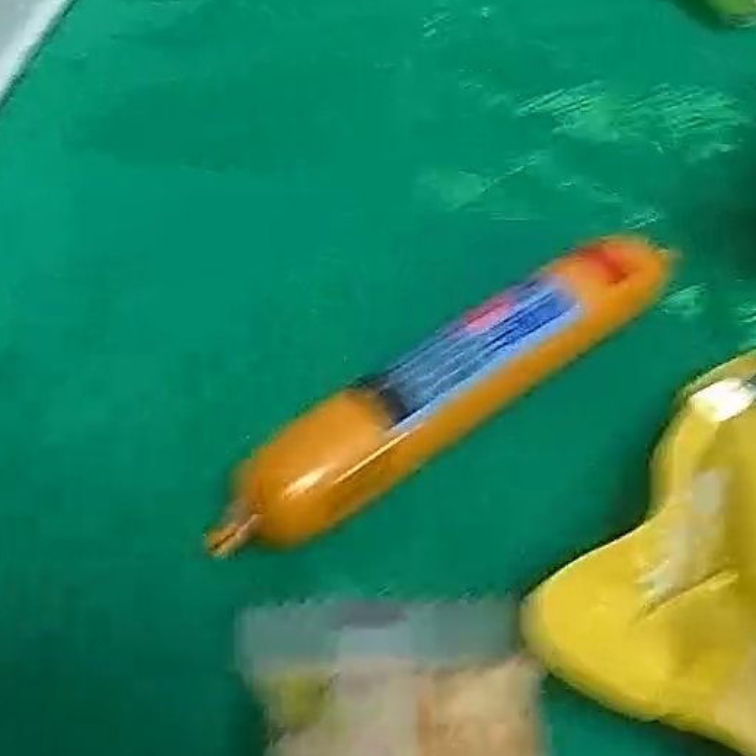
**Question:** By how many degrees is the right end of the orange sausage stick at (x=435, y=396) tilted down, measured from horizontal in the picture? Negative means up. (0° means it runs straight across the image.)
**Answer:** -34

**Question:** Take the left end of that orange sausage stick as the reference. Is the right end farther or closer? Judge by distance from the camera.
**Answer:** farther

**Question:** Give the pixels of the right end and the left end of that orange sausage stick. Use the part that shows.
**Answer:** (x=663, y=248) and (x=211, y=553)

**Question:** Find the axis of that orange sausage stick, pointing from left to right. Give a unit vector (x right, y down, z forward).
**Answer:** x=0.75, y=-0.50, z=0.42

